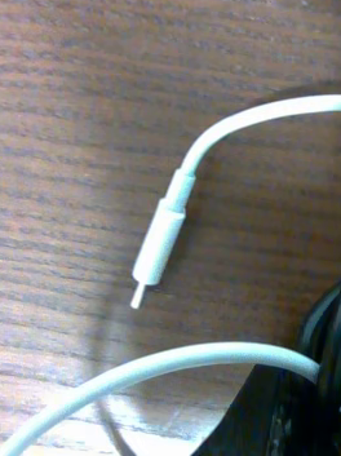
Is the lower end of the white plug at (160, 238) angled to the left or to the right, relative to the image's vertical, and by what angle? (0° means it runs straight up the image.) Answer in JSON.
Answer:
{"direction": "left", "degrees": 22}
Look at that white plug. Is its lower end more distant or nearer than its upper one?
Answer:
more distant
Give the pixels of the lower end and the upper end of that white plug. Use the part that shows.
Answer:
(132, 307) and (186, 172)
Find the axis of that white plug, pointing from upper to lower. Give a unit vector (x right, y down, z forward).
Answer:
[-0.35, 0.91, 0.21]
